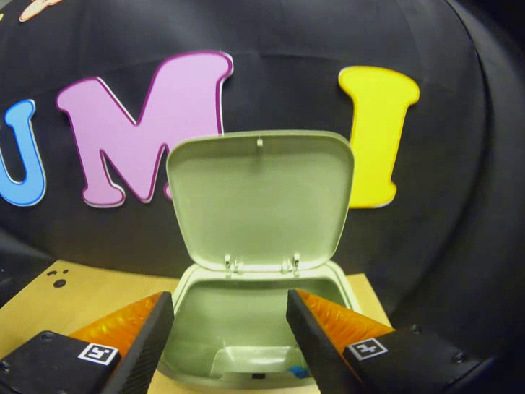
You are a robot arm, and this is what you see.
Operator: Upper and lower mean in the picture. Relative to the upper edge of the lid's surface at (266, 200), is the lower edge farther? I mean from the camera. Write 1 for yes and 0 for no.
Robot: 1
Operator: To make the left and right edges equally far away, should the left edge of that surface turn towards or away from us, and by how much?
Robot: turn it away from us by 2°
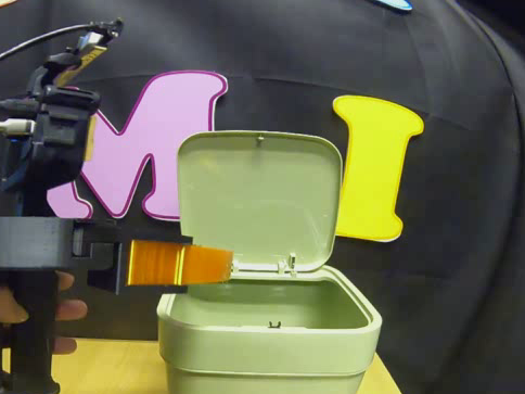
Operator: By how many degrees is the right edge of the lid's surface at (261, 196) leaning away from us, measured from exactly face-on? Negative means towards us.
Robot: 5
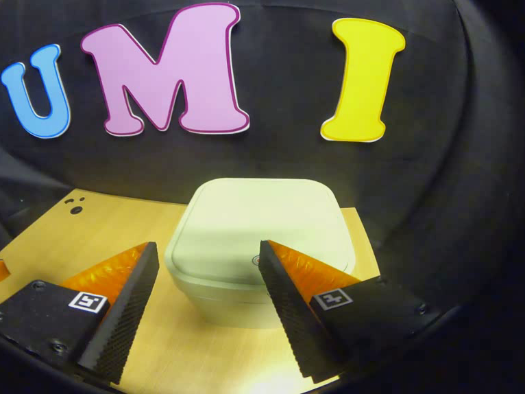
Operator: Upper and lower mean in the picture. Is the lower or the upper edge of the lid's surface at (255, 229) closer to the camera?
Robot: the lower edge
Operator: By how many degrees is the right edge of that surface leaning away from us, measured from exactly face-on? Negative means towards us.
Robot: 2
